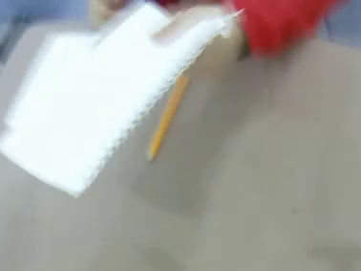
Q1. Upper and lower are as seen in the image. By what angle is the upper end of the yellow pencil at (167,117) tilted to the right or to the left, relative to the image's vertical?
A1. 23 degrees right.

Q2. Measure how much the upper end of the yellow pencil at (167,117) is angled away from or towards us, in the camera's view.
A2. 19 degrees away.

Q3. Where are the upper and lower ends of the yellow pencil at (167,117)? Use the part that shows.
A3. (185,75) and (149,160)

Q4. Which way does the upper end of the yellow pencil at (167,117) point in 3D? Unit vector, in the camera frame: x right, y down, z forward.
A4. (0.35, -0.89, 0.29)

